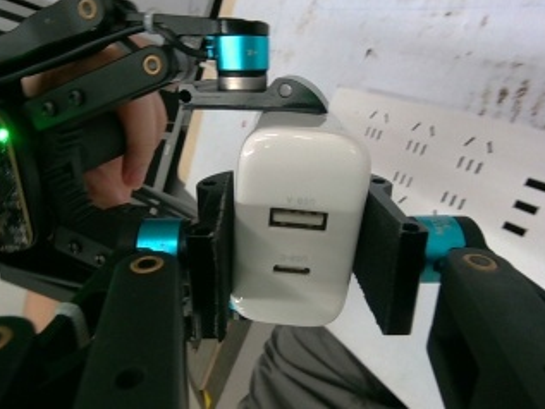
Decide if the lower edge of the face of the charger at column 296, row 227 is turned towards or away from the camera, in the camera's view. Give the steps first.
Normal (right, down, forward): x=0.01, y=0.33, z=-0.95
Result: away from the camera
